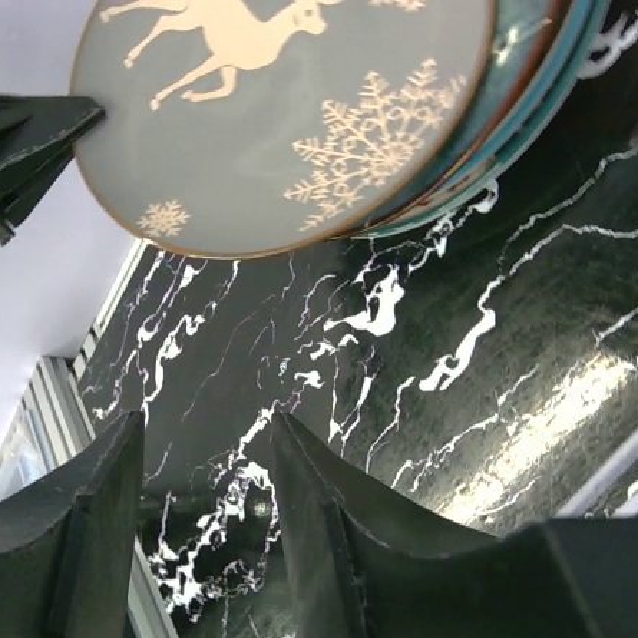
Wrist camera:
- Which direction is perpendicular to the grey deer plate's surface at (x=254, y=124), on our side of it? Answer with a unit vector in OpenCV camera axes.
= (-0.23, -0.23, -0.95)
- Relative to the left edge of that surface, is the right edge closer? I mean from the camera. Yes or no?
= Yes
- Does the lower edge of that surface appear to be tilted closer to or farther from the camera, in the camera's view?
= Closer to the camera
